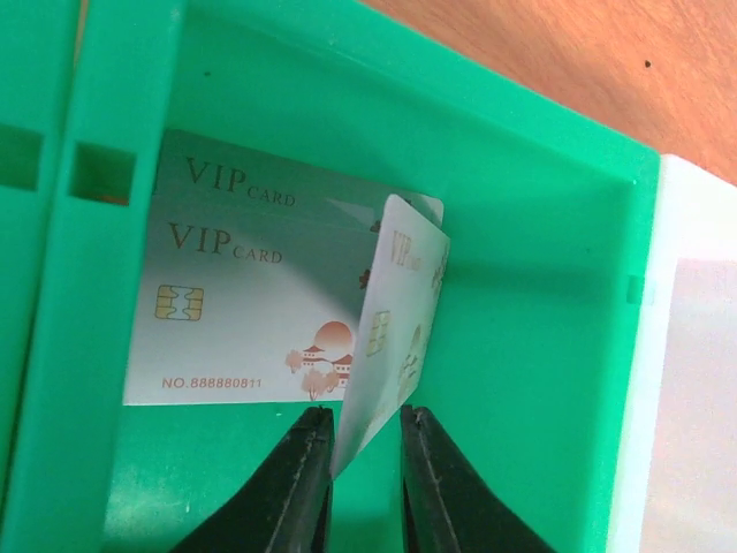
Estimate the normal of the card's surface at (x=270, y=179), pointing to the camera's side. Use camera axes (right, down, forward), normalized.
(0.48, 0.10, -0.87)
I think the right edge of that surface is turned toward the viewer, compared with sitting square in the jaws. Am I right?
Nope.
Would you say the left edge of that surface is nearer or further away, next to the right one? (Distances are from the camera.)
Nearer.
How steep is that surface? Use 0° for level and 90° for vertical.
3°.
